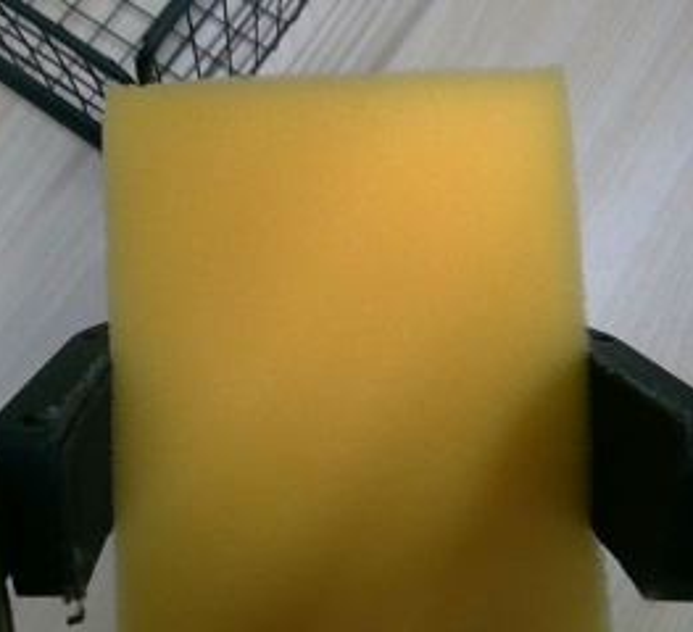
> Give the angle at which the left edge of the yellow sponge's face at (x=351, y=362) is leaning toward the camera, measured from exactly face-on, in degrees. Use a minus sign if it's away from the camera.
8
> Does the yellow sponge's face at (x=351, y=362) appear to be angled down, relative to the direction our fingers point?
No
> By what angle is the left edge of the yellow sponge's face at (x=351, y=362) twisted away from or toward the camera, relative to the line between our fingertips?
1° toward the camera
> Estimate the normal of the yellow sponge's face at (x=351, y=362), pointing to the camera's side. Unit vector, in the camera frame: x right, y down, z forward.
x=0.13, y=0.00, z=-0.99
